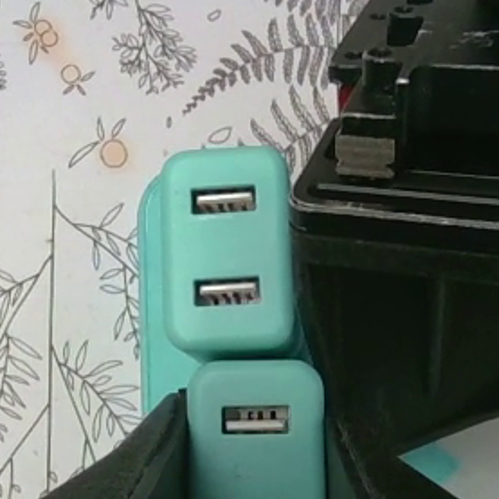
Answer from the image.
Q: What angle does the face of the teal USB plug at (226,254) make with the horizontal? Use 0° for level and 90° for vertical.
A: 18 degrees
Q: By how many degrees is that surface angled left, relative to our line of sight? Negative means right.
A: 10
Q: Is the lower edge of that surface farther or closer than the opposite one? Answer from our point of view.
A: closer
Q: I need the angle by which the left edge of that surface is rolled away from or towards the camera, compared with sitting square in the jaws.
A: 6 degrees away
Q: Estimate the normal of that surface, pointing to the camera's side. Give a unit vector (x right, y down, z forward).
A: x=-0.14, y=-0.18, z=-0.97
